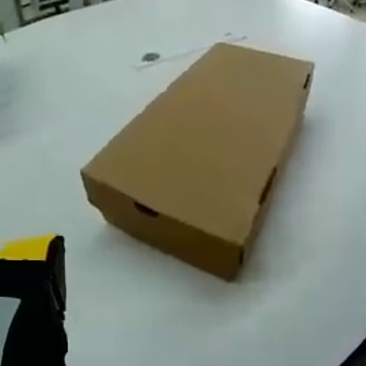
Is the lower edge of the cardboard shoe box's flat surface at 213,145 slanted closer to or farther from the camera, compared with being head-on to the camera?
Closer to the camera
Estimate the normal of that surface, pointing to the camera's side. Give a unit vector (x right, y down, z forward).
x=-0.08, y=-0.61, z=-0.79
